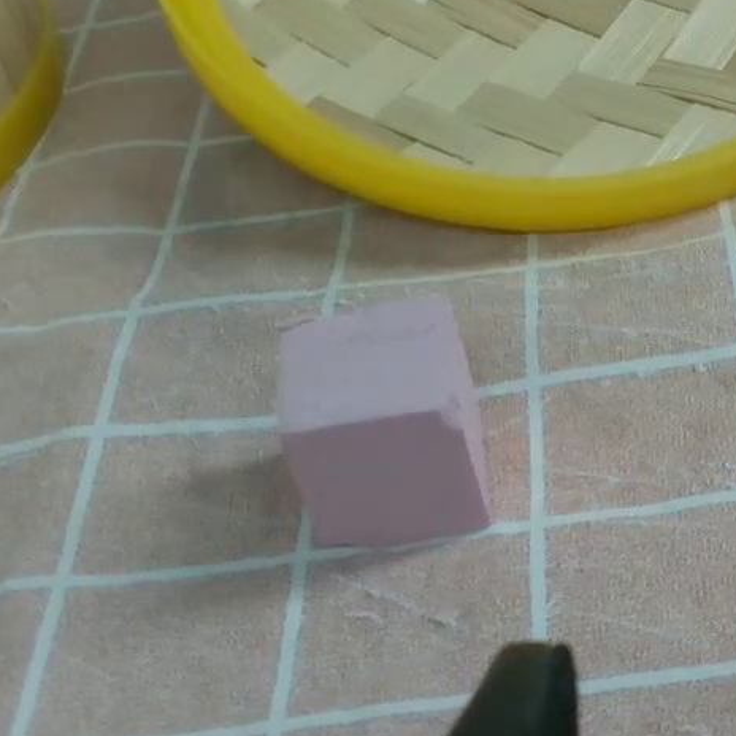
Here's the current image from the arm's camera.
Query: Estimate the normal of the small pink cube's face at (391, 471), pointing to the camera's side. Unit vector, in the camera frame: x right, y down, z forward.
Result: x=-0.06, y=0.68, z=-0.73
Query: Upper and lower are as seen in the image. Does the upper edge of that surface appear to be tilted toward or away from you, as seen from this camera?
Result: toward me
